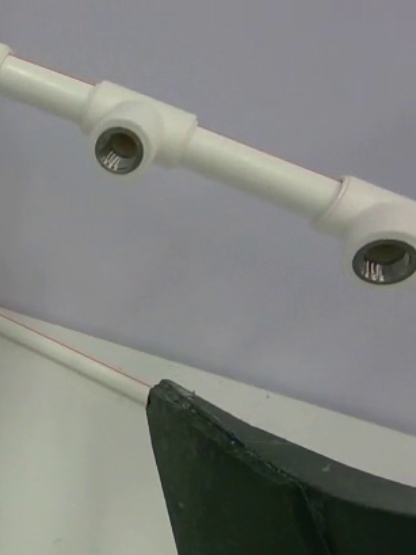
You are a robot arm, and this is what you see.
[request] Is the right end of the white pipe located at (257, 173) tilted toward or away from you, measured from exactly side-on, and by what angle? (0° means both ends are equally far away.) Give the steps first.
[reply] Ends: right (334, 201); left (186, 147)
Axis, left to right (right, down, forward): [0.90, 0.41, 0.11]
Result: 6 deg away.
